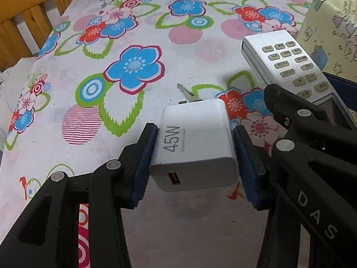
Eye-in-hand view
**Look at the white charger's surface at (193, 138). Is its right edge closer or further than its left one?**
closer

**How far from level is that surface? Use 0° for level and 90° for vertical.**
19 degrees

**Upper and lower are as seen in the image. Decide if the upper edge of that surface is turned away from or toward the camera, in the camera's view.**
away from the camera

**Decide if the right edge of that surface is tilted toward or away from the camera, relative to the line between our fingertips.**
toward the camera

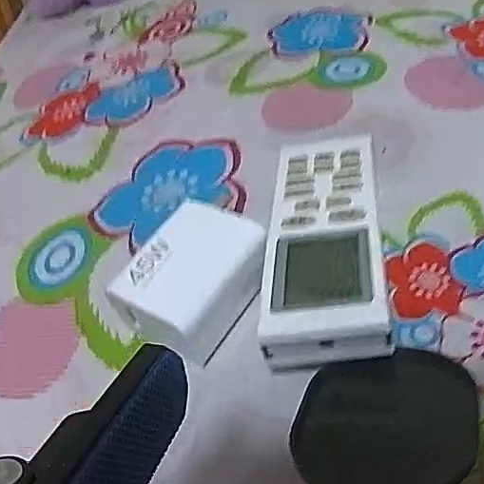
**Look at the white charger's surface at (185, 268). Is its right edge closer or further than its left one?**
closer

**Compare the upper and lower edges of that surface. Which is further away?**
the upper edge

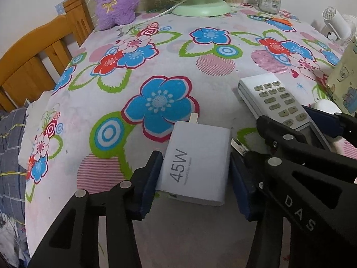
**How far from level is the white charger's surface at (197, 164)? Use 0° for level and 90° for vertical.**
1 degree

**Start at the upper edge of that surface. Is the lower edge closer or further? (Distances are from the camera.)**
closer

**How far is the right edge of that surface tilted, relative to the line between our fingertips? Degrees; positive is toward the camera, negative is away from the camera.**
3

